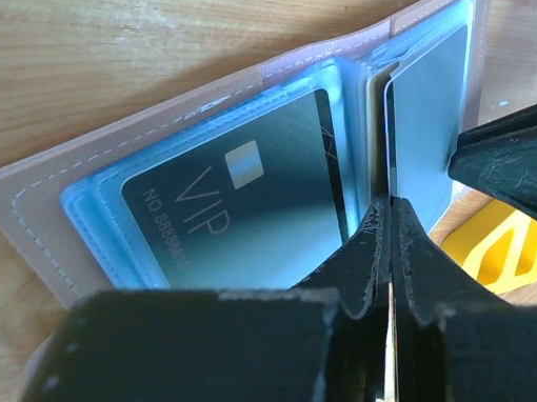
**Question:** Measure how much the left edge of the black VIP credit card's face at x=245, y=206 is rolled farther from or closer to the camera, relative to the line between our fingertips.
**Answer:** closer to the camera by 46°

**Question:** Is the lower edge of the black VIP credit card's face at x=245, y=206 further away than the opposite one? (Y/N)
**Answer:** Y

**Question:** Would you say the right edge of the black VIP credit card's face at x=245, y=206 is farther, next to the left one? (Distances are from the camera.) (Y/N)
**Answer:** Y

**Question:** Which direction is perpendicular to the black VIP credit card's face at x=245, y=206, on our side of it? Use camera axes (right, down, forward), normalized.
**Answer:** (0.54, 0.39, -0.75)

